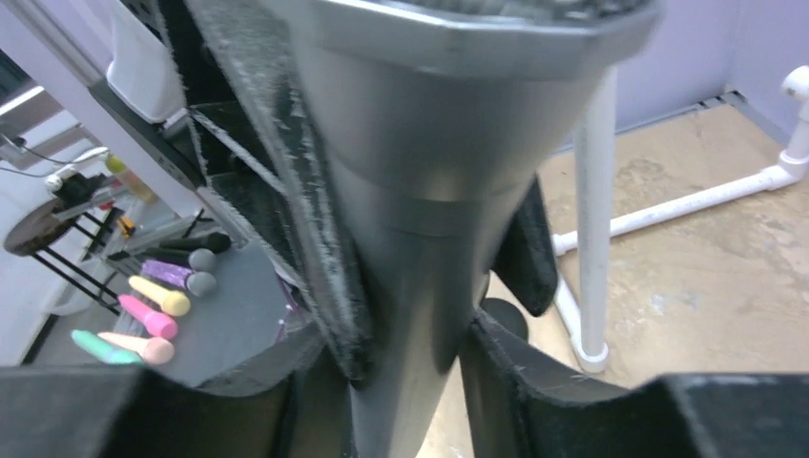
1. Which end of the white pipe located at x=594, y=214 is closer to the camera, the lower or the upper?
Upper.
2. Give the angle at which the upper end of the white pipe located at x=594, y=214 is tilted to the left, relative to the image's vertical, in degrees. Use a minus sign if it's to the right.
-1
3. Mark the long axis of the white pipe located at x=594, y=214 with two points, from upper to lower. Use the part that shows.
x=596, y=69 and x=591, y=356
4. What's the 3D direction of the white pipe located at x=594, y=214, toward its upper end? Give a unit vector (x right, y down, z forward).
(-0.31, -0.65, -0.69)
